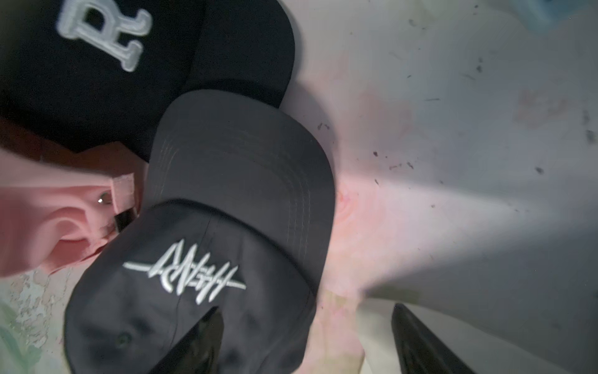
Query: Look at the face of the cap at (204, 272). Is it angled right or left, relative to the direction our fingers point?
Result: Right
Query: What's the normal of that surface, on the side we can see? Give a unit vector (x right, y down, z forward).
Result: x=0.12, y=-0.05, z=-0.99
